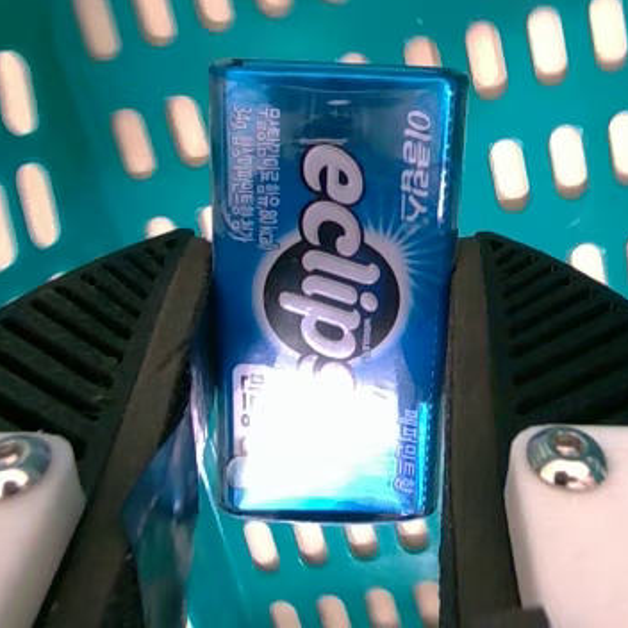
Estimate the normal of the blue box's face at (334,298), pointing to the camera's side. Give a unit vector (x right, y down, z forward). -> (-0.08, 0.34, -0.94)
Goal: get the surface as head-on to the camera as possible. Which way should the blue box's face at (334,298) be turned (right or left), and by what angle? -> turn it 3° right
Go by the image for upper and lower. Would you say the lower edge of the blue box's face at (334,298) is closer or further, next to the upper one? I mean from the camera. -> further
